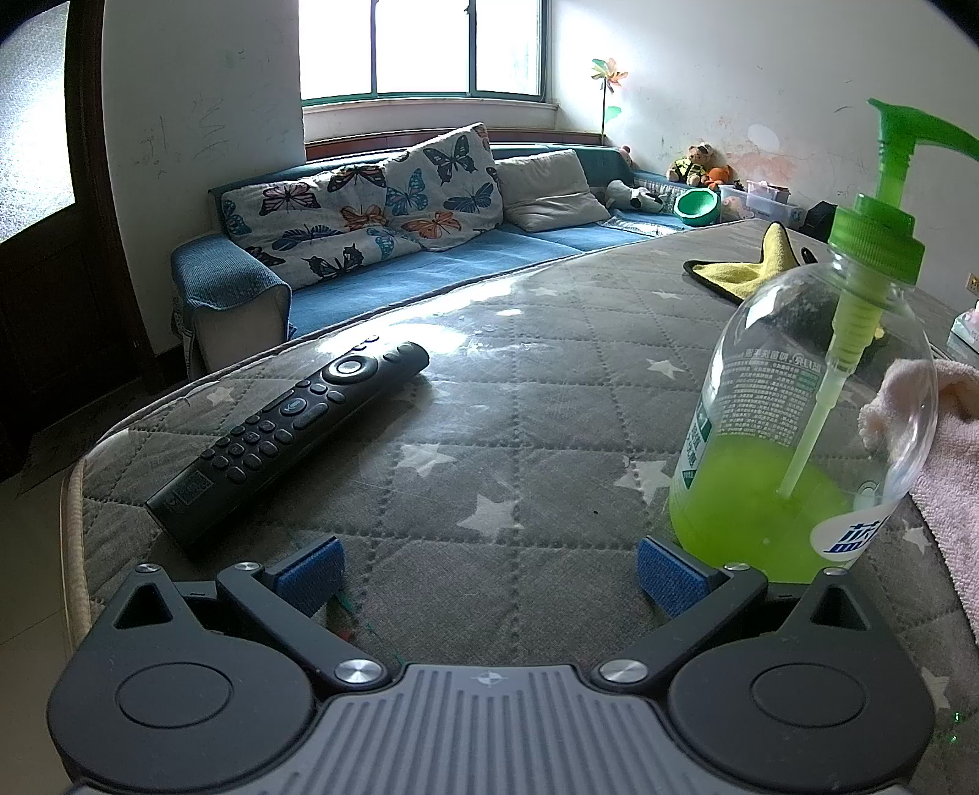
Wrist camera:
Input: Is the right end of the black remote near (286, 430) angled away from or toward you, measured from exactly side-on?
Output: Away from me.
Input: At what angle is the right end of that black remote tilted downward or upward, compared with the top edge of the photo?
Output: Upward by 38°.
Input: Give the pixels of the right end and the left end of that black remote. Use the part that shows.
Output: (417, 336) and (163, 532)
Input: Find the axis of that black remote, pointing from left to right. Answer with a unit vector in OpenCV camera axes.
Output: x=0.49, y=-0.49, z=0.72
